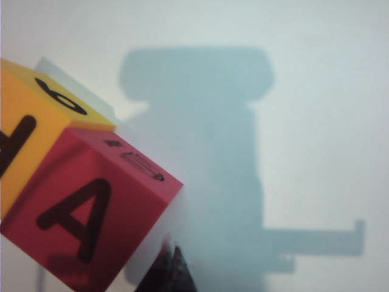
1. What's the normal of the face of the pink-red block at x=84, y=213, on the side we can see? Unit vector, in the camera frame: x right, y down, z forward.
(-0.04, -0.01, -1.00)
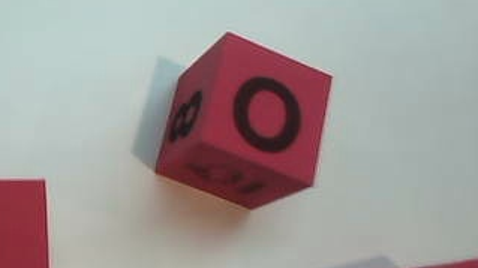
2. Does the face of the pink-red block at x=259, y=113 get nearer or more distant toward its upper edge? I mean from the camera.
More distant
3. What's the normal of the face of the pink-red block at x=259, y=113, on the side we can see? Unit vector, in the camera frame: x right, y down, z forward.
(0.43, -0.29, -0.85)
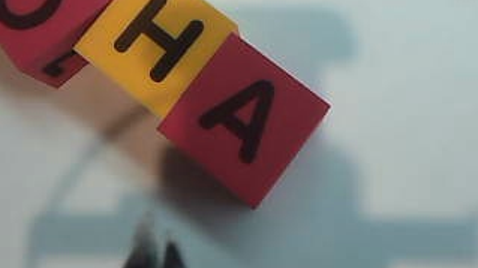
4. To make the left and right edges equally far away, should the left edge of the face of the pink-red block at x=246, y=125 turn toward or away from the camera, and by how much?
Turn it 2 deg toward the camera
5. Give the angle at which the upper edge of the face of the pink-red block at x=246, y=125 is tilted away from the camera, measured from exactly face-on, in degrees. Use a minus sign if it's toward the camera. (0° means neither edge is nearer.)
5
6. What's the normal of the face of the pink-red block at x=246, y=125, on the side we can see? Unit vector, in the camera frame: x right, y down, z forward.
(-0.04, -0.08, -1.00)
